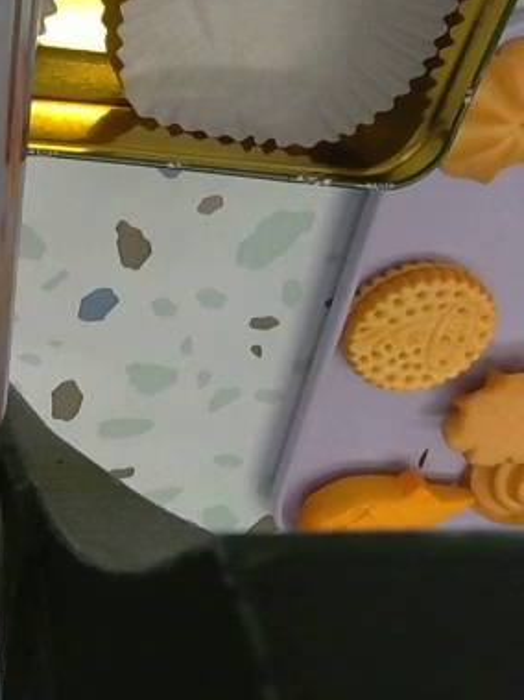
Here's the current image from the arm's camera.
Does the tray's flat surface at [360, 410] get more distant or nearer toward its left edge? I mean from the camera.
nearer
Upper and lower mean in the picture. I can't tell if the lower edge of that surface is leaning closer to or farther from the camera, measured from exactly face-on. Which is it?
farther
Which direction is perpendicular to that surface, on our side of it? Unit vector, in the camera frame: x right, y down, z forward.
x=0.28, y=0.59, z=-0.75
